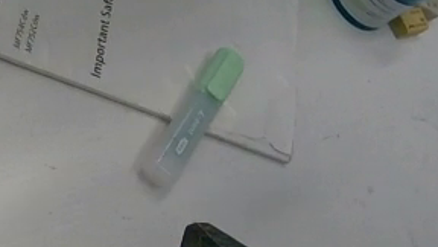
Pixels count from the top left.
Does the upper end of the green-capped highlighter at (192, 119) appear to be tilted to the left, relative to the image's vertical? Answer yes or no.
no
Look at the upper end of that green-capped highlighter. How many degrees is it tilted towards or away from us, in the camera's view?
34 degrees away
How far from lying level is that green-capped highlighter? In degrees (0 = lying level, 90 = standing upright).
6 degrees
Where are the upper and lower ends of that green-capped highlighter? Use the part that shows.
(235, 51) and (152, 184)
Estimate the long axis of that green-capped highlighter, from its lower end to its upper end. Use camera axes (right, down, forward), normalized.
[0.41, -0.72, 0.56]
